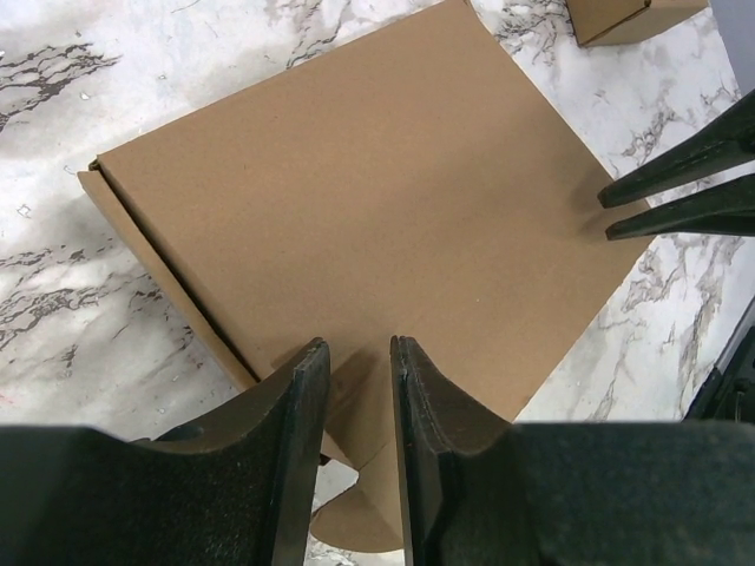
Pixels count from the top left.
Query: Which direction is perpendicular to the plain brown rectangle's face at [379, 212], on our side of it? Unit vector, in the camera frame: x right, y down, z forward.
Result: (0.35, -0.31, -0.89)
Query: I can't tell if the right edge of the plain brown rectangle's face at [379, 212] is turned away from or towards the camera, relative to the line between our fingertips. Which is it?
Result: away
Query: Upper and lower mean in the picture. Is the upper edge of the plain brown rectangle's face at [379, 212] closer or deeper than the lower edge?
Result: deeper
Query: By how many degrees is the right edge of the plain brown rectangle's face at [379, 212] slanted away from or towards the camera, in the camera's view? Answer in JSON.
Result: {"direction": "away", "degrees": 23}
